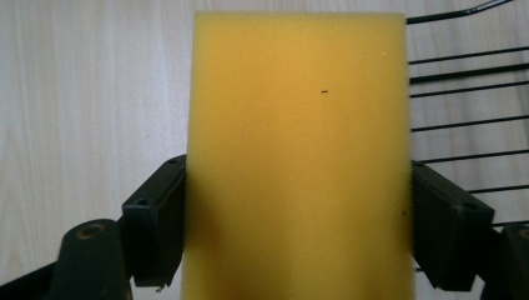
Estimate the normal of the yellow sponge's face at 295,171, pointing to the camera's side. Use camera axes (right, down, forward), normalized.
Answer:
x=-0.01, y=-0.07, z=-1.00
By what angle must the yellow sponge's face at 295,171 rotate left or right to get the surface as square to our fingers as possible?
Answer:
turn it right by 1°
